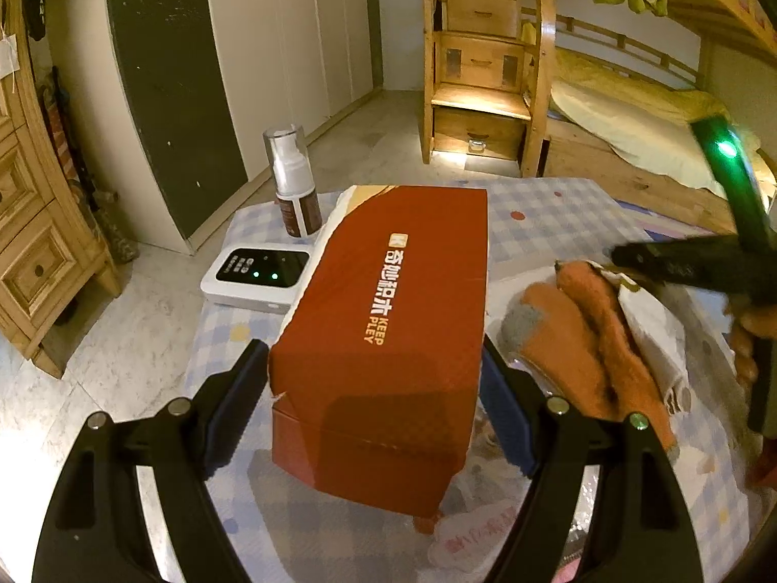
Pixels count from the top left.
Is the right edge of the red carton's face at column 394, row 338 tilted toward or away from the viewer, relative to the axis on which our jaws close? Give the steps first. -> Normal (right, down, forward): [-0.09, -0.51, -0.86]
Line between the fingertips: [1.00, 0.00, 0.08]
Result: Toward
